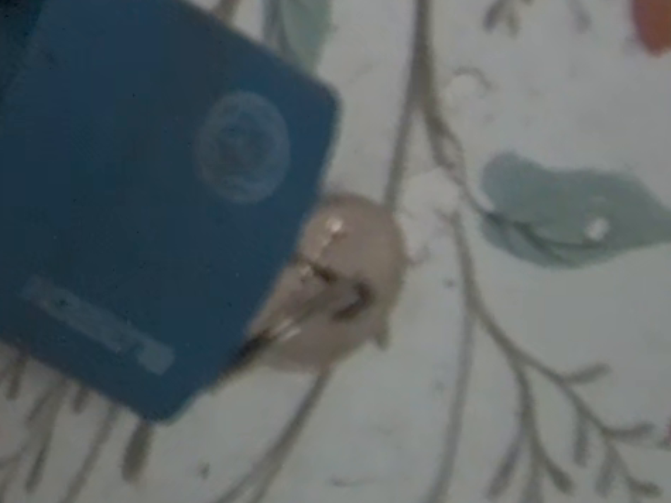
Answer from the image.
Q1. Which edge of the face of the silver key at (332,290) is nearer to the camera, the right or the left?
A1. the left edge

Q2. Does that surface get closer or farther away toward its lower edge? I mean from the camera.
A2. farther away

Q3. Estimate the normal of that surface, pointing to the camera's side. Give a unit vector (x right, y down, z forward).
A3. x=0.68, y=0.36, z=-0.64

